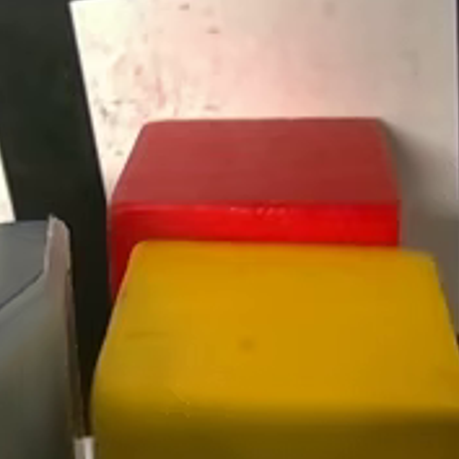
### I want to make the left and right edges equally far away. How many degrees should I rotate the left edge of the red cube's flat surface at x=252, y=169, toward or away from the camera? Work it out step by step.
Normal (right, down, forward): [-0.01, -0.91, -0.42]
Result: turn it 1 degree toward the camera

